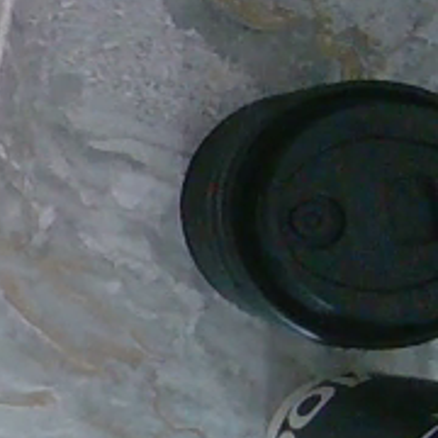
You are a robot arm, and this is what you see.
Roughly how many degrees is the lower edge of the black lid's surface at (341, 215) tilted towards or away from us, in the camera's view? 1° towards us
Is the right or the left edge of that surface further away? the right edge
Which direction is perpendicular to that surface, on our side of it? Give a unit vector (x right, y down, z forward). [0.32, -0.01, -0.95]
